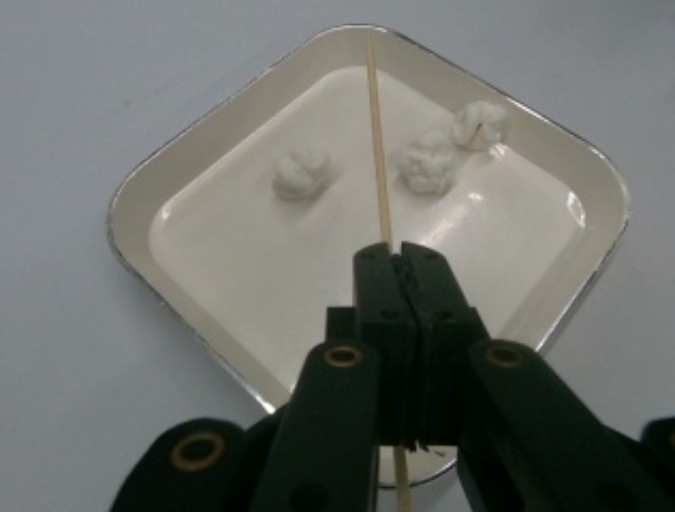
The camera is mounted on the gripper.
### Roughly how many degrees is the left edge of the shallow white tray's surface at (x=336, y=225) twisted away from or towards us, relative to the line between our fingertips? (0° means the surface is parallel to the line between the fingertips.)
0°

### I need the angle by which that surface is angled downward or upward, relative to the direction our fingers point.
45° up

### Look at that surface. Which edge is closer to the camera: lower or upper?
Lower

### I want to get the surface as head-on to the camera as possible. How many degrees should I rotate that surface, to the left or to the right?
Turn it 1° right

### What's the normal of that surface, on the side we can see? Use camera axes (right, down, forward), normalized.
x=-0.01, y=-0.44, z=-0.90

